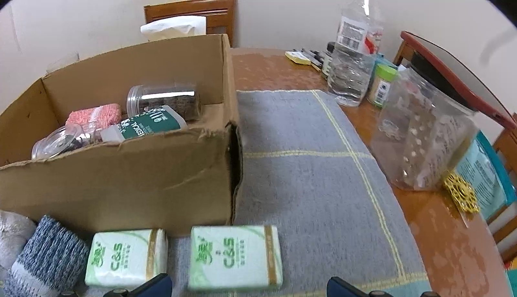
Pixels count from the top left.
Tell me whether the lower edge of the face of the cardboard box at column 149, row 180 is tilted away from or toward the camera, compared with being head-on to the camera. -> away from the camera
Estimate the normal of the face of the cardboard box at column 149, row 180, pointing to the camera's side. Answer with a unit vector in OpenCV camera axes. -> [0.14, 0.66, -0.74]
